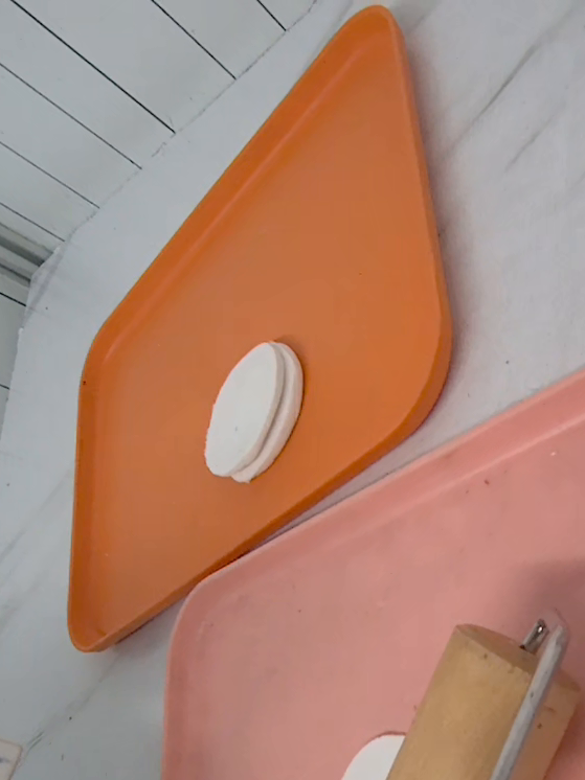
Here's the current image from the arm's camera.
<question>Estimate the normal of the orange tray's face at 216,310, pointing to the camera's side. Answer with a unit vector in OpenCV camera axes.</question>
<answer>x=-0.79, y=-0.38, z=-0.49</answer>
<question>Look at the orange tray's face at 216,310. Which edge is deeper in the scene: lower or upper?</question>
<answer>The upper edge</answer>
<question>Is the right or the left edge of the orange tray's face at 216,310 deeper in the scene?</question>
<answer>The left edge</answer>
